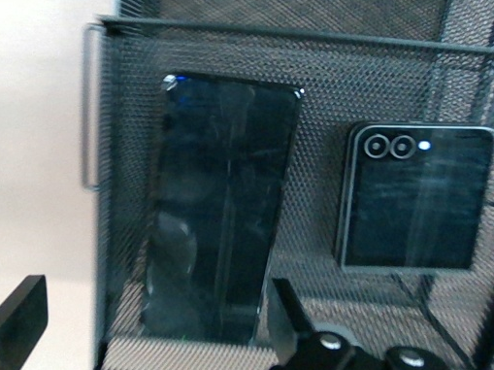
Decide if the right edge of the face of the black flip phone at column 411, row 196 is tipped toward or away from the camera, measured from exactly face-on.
away
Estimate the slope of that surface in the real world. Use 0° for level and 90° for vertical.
1 degree
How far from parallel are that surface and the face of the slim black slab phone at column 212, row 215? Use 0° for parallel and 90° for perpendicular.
4 degrees
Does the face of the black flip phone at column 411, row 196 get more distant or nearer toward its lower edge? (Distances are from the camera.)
more distant
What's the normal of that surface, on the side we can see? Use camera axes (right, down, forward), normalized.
(0.10, 0.31, -0.95)
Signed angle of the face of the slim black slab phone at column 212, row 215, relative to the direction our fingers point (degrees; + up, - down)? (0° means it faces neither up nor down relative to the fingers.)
-8
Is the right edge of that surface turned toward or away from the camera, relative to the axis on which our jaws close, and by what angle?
toward by 7 degrees
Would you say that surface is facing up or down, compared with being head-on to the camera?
down
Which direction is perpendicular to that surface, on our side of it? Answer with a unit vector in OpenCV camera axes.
(0.04, 0.34, -0.94)
